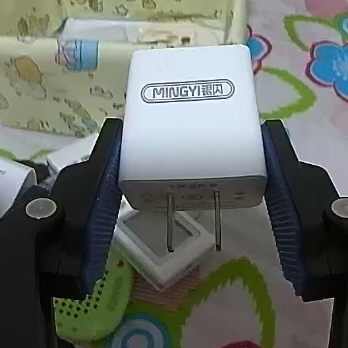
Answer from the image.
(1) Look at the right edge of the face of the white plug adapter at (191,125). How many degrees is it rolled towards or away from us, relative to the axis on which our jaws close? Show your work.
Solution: Normal (right, down, forward): (-0.11, -0.37, -0.92)
Line between the fingertips: (1.00, 0.01, -0.04)
Result: towards us by 4°
